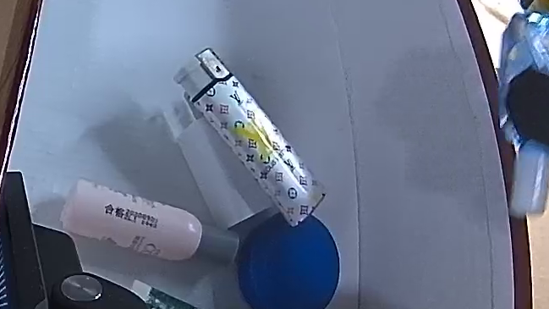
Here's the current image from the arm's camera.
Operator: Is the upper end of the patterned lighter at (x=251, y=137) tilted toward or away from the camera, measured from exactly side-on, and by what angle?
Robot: Toward by 3°
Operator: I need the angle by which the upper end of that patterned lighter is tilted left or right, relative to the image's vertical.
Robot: Left by 39°
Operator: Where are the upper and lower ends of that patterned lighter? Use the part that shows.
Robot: (x=188, y=63) and (x=311, y=213)
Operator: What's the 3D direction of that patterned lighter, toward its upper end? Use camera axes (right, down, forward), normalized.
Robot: (-0.65, -0.75, -0.10)
